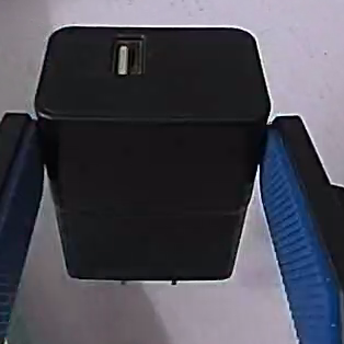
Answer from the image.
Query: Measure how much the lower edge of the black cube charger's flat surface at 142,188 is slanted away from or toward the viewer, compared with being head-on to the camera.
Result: Away from the viewer by 50°.
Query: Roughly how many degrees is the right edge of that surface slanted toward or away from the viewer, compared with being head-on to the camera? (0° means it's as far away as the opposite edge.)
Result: Toward the viewer by 3°.
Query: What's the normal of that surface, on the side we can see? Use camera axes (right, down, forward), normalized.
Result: [0.00, 0.74, -0.67]
